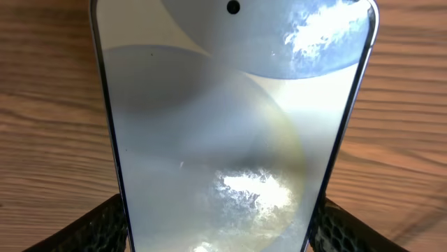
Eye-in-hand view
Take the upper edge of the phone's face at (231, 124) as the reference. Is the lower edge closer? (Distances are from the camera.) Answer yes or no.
no

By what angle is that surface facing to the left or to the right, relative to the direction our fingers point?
to the left by 1 deg

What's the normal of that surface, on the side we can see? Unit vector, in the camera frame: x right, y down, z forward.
x=-0.02, y=0.39, z=-0.92

